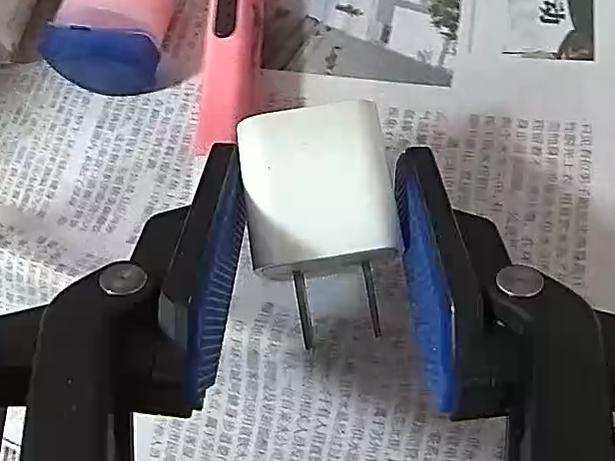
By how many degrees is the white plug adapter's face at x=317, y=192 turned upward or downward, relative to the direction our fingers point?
upward by 44 degrees
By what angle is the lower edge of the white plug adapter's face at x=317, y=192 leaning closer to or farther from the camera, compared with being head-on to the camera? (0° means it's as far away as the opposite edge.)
closer to the camera by 12 degrees
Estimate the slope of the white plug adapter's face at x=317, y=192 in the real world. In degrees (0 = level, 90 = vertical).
5 degrees
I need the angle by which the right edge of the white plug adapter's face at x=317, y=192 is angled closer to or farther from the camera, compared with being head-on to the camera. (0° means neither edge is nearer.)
closer to the camera by 7 degrees
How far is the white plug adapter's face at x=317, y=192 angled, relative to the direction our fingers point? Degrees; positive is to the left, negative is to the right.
9
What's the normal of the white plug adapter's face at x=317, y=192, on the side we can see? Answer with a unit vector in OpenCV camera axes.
x=-0.13, y=-0.14, z=-0.98
